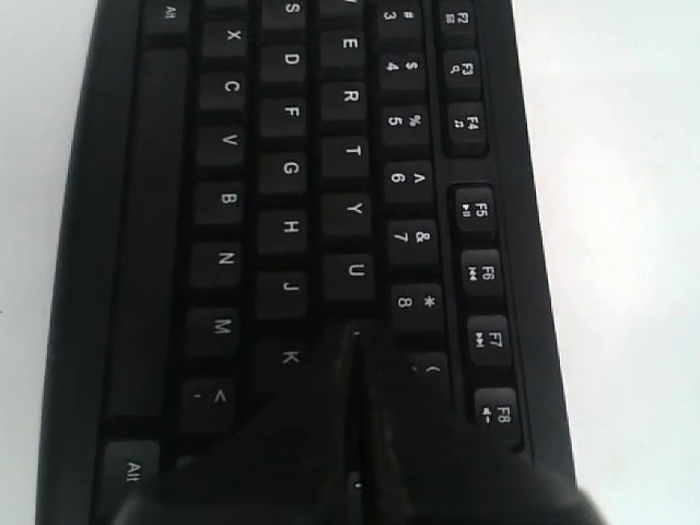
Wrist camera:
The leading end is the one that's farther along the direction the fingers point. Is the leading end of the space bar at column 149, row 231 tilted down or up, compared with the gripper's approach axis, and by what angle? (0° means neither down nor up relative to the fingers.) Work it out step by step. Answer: Ends: upper column 164, row 47; lower column 133, row 416
Axis, lower to upper (right, down, forward): x=-0.03, y=-0.97, z=0.25
Fingers: x=-0.01, y=-0.39, z=0.92
Result: up by 53 degrees
